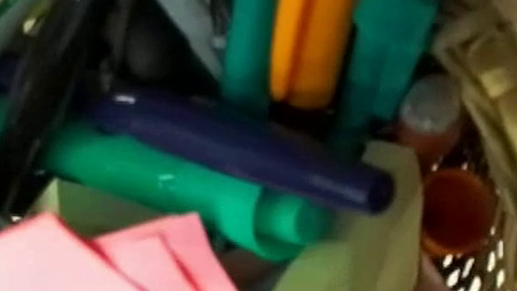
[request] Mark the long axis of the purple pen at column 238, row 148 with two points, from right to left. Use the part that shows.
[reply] column 391, row 202 and column 89, row 94
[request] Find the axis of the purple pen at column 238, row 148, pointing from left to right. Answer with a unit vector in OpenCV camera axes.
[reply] (0.68, 0.24, -0.70)
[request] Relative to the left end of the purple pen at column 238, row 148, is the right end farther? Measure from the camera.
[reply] No
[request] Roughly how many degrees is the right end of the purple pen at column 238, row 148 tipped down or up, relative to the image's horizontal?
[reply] Down by 20 deg
